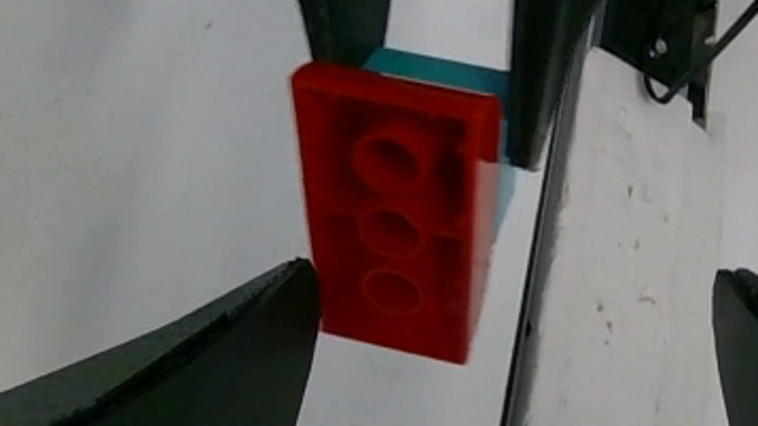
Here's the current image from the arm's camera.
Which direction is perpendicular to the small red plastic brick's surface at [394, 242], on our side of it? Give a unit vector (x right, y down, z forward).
x=-0.31, y=0.65, z=-0.70
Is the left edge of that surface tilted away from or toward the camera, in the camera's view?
away
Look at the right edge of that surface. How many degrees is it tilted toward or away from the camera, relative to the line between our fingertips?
9 deg toward
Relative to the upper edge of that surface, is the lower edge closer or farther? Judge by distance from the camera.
farther
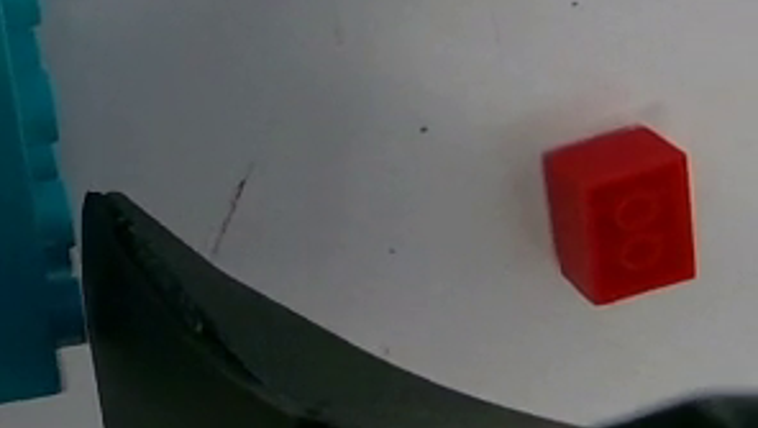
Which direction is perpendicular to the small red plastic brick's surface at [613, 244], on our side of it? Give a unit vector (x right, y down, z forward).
x=0.33, y=0.49, z=-0.81
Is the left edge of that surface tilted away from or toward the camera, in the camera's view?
toward
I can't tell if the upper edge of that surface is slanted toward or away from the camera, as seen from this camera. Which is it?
toward
